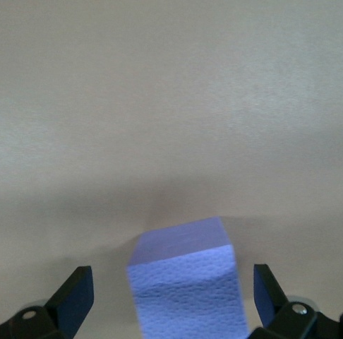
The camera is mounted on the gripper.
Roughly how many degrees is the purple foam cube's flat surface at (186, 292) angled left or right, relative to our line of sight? 0°.
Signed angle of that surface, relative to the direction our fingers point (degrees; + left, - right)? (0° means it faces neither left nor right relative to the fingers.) 0
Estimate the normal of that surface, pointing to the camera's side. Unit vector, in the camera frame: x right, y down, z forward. [-0.06, 0.05, -1.00]
